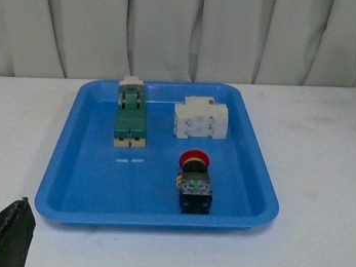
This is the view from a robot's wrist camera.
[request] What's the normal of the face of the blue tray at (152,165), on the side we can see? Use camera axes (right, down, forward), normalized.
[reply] (0.04, -0.84, -0.55)
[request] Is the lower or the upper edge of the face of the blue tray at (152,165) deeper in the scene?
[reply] the upper edge
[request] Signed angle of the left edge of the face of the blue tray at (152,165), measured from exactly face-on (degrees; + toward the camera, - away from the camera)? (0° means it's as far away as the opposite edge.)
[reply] 1
